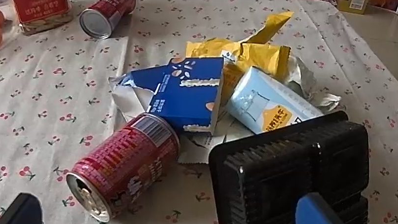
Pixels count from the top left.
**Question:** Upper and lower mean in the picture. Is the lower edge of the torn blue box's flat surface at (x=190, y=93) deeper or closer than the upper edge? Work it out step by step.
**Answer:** Normal (right, down, forward): [-0.12, -0.73, -0.67]
Result: Closer.

